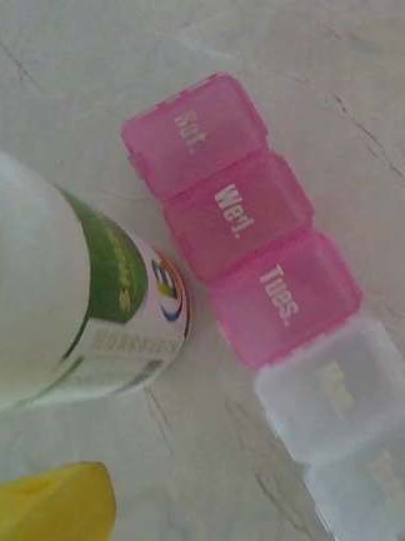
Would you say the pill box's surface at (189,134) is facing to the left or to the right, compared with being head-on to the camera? To the left.
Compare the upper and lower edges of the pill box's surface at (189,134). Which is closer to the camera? The lower edge.
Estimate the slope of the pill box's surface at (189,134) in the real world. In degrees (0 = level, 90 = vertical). 1 deg.
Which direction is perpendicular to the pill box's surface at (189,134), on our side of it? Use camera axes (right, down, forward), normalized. (-0.26, -0.18, -0.95)
